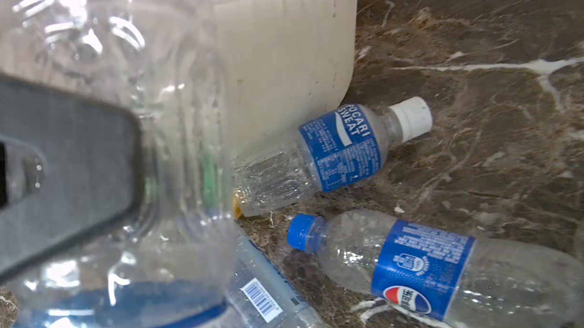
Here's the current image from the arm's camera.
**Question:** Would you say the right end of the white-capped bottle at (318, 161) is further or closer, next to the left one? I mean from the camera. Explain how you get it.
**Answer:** Ends: right (428, 108); left (235, 200)
Axis, left to right (right, down, forward): x=0.90, y=-0.42, z=0.08
Result: Further

